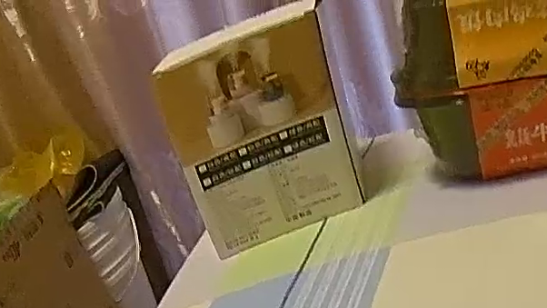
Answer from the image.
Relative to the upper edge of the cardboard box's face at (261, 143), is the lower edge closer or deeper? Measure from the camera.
Deeper.
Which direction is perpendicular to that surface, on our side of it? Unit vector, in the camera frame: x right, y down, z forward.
[-0.08, 0.29, -0.95]
